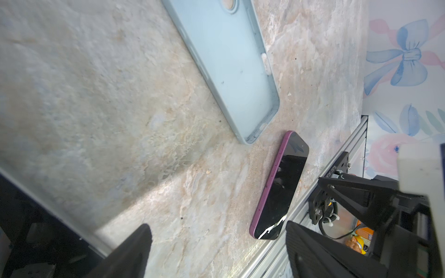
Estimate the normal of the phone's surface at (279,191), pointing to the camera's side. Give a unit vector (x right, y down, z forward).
(0.60, 0.14, -0.79)
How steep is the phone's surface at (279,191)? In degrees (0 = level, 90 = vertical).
1 degree.
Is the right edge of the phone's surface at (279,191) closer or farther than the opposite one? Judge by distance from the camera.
Farther.
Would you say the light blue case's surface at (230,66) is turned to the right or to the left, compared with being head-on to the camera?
To the right.
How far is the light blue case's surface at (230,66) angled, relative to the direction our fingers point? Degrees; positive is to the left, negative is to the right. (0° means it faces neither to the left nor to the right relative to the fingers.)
-37
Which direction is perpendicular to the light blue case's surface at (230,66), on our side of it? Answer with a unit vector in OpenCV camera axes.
(0.62, 0.13, -0.77)
